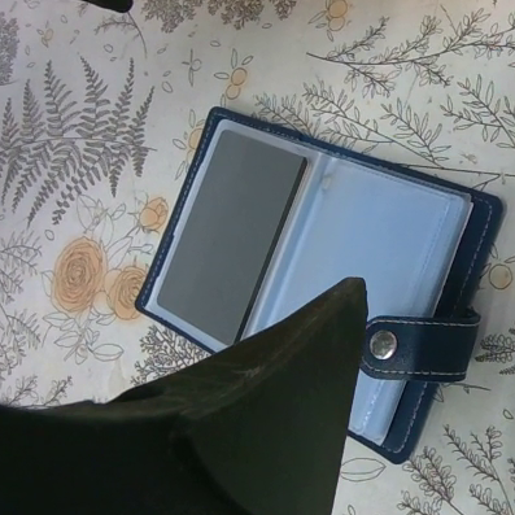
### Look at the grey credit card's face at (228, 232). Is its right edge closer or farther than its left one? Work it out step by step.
Normal (right, down, forward): (-0.69, -0.10, -0.71)
Result: closer

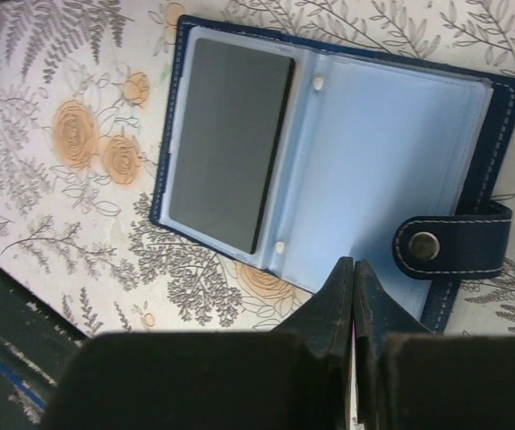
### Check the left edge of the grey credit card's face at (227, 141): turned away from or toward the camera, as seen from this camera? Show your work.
Normal (right, down, forward): (-0.58, 0.11, -0.80)
Result: away

